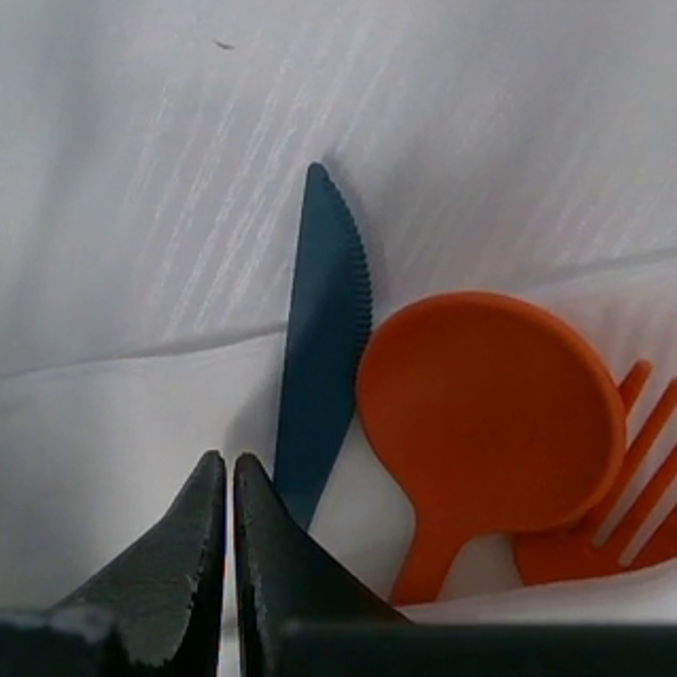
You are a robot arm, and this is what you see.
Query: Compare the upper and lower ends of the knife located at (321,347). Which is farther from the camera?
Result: the lower end
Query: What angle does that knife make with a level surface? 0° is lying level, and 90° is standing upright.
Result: 1 degree
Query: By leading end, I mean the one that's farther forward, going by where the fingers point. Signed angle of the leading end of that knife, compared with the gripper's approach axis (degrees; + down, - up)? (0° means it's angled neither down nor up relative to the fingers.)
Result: -57
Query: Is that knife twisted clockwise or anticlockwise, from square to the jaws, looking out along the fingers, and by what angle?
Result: clockwise by 5 degrees
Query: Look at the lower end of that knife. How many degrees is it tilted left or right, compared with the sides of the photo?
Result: left by 6 degrees
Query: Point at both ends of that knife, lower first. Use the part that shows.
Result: (302,527) and (340,166)
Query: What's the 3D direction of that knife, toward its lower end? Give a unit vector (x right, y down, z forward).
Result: (-0.11, 0.96, 0.25)
